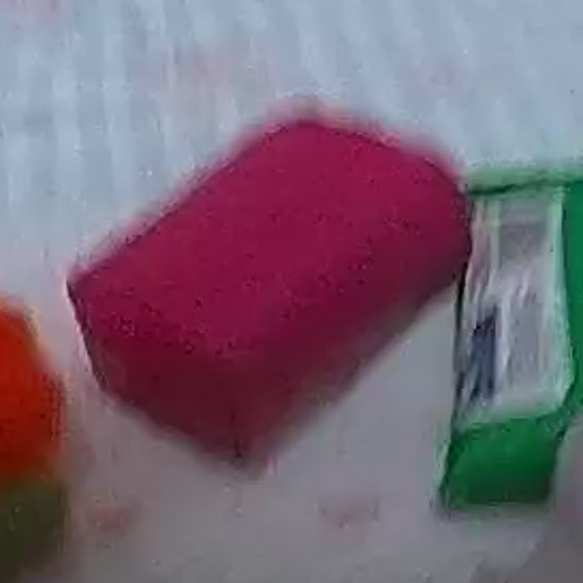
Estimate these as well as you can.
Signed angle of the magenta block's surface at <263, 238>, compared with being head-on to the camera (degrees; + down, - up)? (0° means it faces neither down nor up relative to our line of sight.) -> -44
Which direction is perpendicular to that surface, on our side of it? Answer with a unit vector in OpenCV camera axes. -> [-0.02, -0.66, -0.75]
